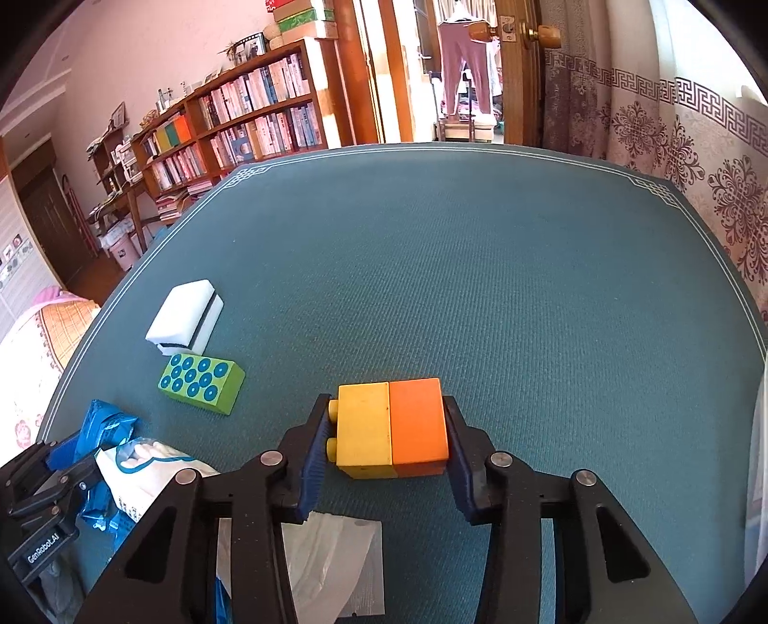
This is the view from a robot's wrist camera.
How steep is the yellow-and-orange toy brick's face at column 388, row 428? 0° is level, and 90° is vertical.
1°
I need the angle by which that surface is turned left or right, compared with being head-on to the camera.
8° left
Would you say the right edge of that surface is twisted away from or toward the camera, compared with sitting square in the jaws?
Toward the camera
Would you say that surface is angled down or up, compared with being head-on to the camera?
Up
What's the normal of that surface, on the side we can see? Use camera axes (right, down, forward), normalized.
x=-0.14, y=-0.63, z=-0.76
